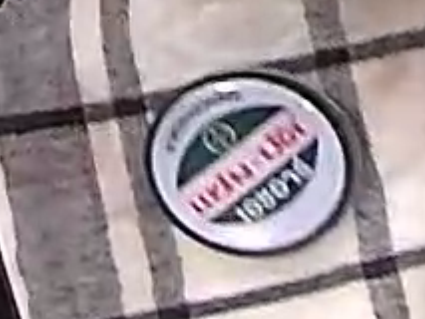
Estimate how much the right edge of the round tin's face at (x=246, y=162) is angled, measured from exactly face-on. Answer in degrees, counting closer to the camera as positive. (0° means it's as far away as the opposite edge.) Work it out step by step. Normal (right, down, forward): (-0.17, 0.07, -0.98)
Result: 9
